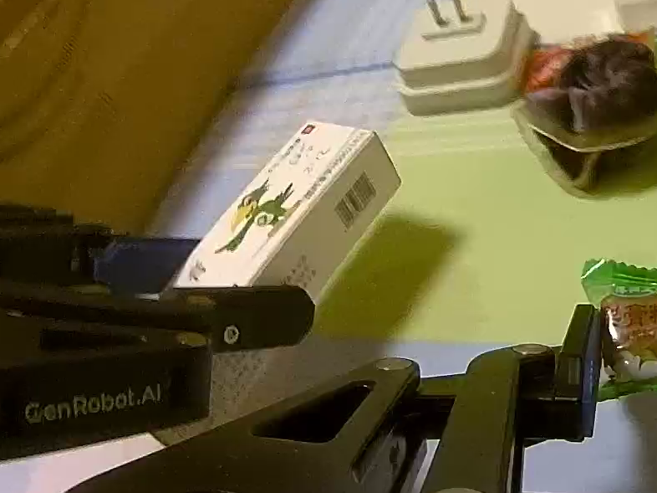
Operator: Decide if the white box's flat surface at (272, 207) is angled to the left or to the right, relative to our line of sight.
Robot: Left.
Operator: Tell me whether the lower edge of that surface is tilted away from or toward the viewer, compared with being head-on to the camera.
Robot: Toward.
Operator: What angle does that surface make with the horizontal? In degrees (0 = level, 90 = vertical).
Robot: 3 degrees.
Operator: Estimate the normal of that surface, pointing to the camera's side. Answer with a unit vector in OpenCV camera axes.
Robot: (-0.46, -0.63, -0.62)
